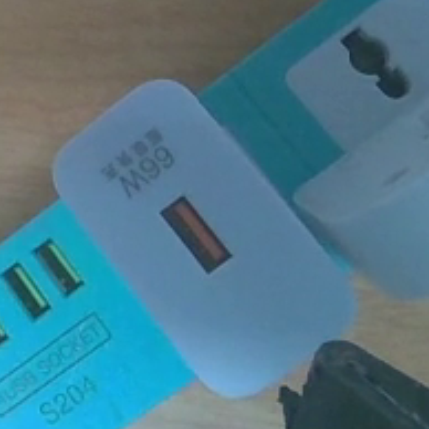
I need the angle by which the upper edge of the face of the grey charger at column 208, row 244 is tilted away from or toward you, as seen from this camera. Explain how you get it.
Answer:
Normal (right, down, forward): [0.02, 0.05, -1.00]
Result: Toward by 5°
